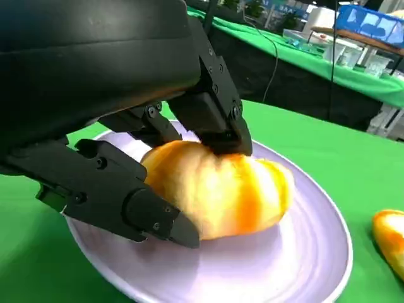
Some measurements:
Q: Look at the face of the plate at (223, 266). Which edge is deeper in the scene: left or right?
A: The right edge.
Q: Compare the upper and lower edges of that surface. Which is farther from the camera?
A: The upper edge.
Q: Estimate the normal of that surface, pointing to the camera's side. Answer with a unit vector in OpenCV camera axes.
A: (0.24, -0.83, -0.50)
